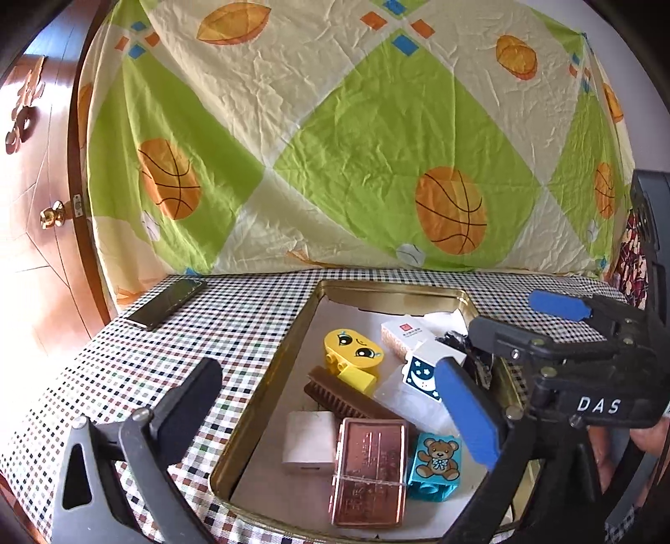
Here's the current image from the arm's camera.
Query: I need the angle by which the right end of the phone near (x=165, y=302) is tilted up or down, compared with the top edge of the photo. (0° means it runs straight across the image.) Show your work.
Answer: Ends: right (x=202, y=277); left (x=130, y=329)
Result: 36 degrees up
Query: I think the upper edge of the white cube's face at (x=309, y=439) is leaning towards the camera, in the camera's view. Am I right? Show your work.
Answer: Normal (right, down, forward): x=-0.01, y=-0.94, z=-0.34
Result: Nope
